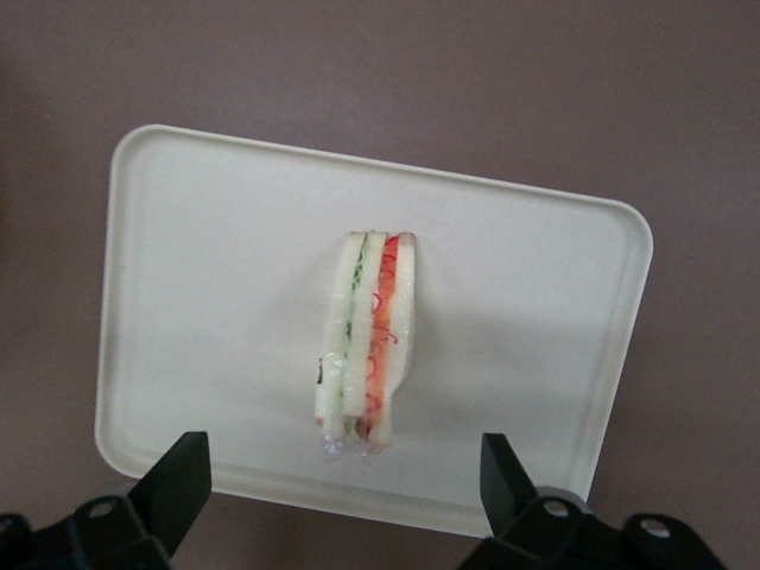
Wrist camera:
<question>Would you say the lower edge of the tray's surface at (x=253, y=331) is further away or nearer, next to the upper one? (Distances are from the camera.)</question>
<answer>Further away</answer>
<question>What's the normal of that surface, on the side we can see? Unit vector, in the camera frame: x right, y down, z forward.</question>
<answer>[-0.04, 0.15, -0.99]</answer>
